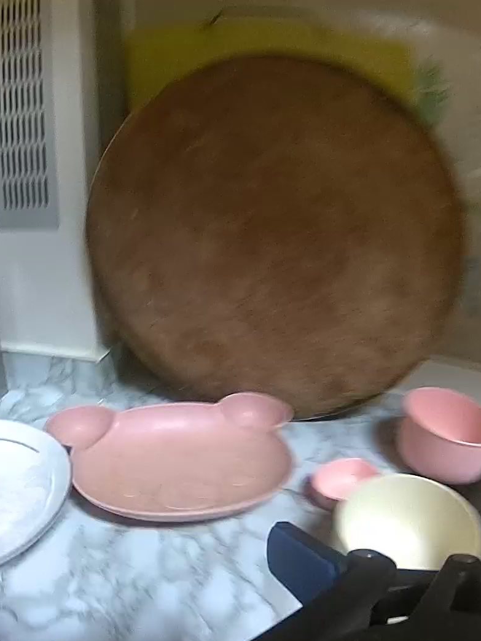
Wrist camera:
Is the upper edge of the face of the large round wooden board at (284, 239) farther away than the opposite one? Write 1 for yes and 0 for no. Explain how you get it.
Normal (right, down, forward): x=-0.03, y=0.37, z=-0.93
Result: 0
